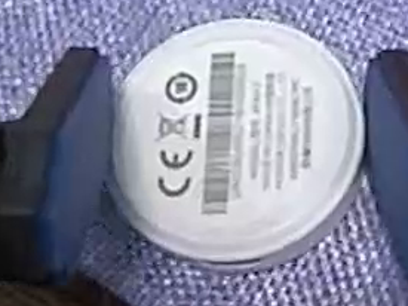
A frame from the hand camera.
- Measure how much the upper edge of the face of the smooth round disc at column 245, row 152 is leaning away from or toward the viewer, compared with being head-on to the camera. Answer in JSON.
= {"direction": "away", "degrees": 16}
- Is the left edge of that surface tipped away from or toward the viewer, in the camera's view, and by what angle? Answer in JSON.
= {"direction": "away", "degrees": 6}
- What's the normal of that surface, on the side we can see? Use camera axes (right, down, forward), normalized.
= x=-0.13, y=-0.28, z=-0.95
